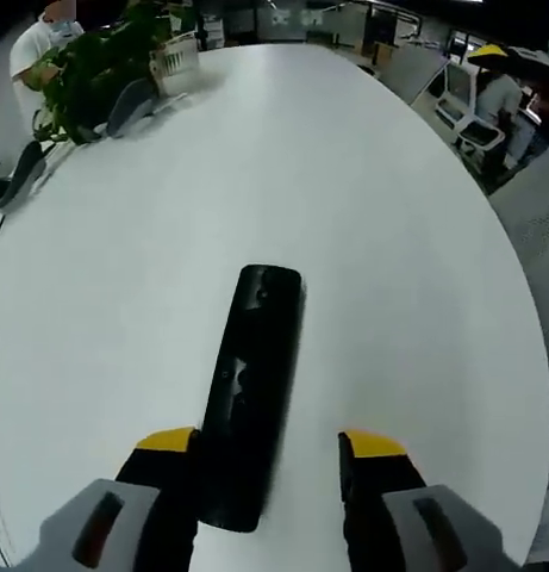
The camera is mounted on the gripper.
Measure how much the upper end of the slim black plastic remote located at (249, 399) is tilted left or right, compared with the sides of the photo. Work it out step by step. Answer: Ends: upper (274, 266); lower (226, 529)
Result: right by 10°
